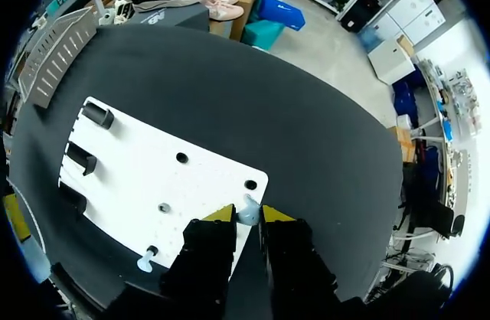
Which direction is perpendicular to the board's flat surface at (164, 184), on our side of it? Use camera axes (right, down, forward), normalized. [0.20, -0.11, -0.97]
